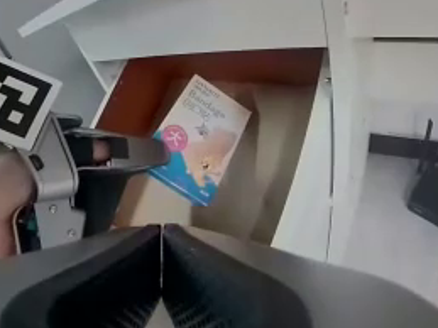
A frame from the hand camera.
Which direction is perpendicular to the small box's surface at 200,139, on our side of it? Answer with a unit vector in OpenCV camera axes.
(0.45, -0.11, -0.89)
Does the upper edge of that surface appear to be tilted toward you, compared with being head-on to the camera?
No.
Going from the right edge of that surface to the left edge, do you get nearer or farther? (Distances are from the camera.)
Nearer.
